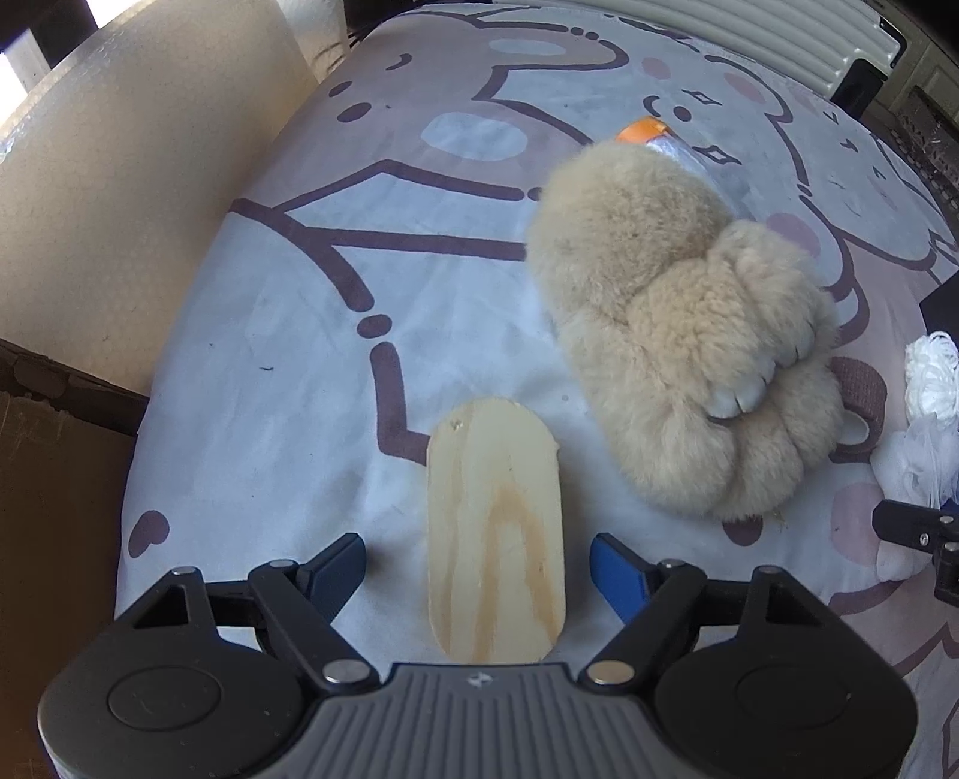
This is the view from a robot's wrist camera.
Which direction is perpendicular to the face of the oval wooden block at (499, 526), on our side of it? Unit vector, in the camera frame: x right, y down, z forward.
x=-0.03, y=-0.33, z=-0.94
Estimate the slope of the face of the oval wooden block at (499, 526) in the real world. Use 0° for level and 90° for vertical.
4 degrees.
